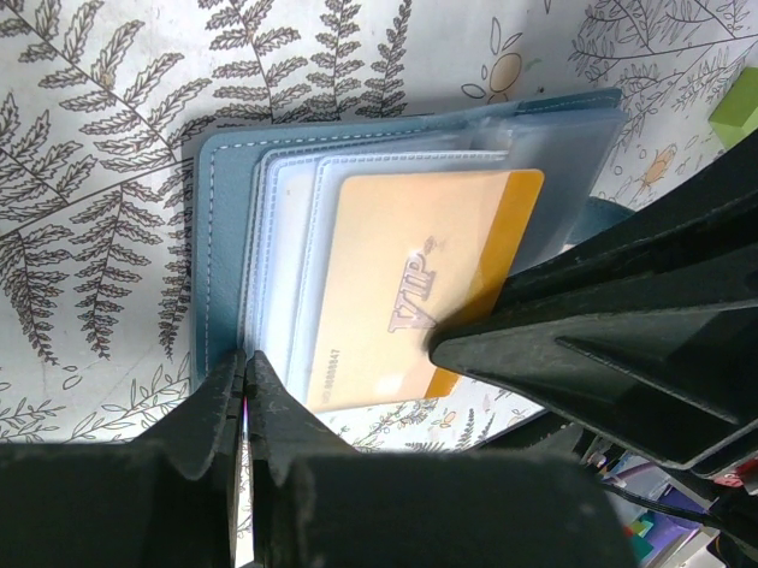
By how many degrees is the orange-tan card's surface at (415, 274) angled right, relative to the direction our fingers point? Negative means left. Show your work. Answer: Normal (right, down, forward): x=0.41, y=0.56, z=-0.72
Fingers: x=-0.16, y=-0.75, z=0.64
Result: 13
